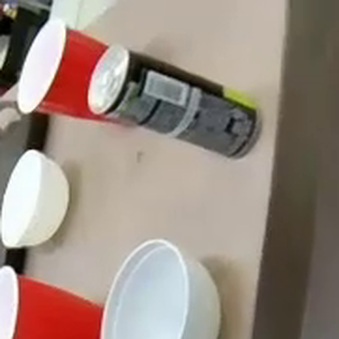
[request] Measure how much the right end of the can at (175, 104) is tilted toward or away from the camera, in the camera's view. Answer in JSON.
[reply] {"direction": "away", "degrees": 27}
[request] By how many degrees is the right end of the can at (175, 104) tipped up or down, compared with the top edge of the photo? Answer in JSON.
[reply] {"direction": "down", "degrees": 21}
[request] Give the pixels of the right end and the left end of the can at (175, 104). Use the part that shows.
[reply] (257, 137) and (93, 74)
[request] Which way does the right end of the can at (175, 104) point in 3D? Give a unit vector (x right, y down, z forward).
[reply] x=0.84, y=0.29, z=0.47
